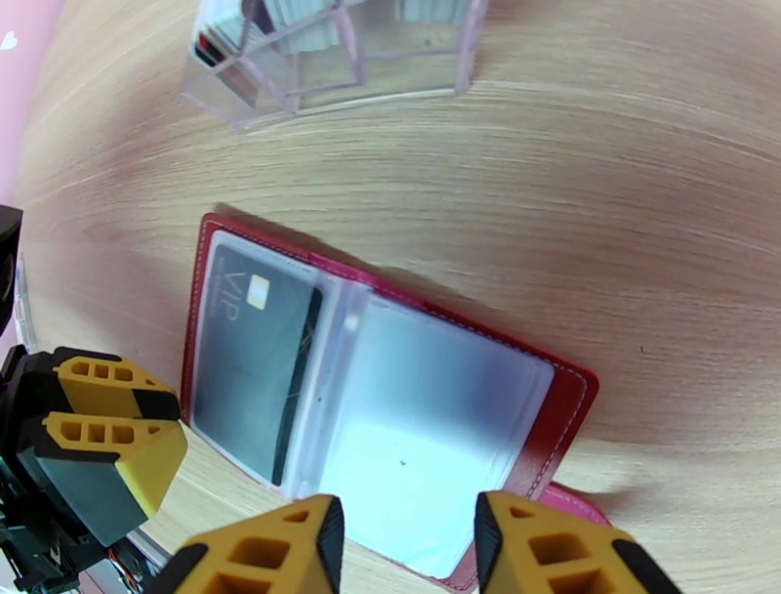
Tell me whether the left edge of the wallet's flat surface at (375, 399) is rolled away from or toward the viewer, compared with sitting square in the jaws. away
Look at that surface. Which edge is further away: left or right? left
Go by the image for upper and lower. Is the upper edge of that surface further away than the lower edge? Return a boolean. false
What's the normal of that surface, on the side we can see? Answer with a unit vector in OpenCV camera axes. [-0.37, 0.11, -0.92]
